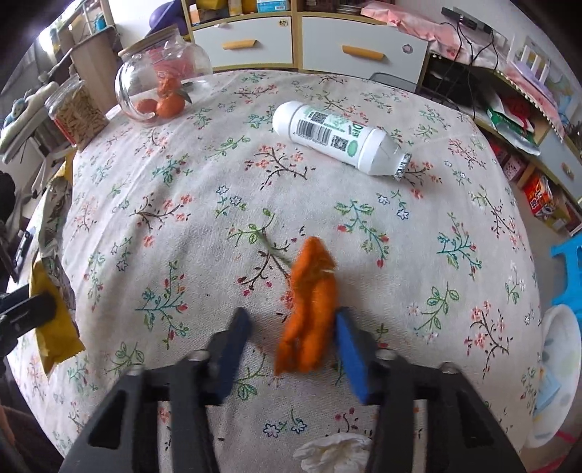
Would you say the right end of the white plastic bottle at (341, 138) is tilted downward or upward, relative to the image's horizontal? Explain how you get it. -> Ends: right (404, 171); left (274, 113)
Result: Downward
